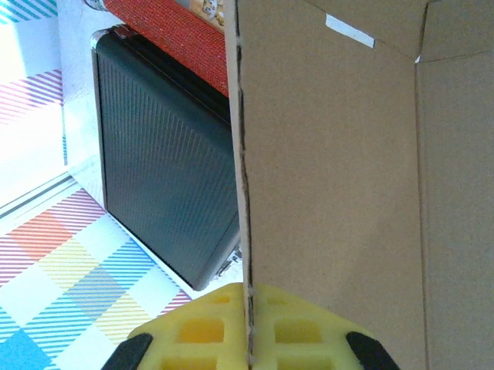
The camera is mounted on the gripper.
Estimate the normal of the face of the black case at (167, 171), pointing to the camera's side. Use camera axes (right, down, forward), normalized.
(-0.55, 0.54, -0.63)
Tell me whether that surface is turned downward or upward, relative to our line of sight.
Down
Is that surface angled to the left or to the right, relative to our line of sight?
Left
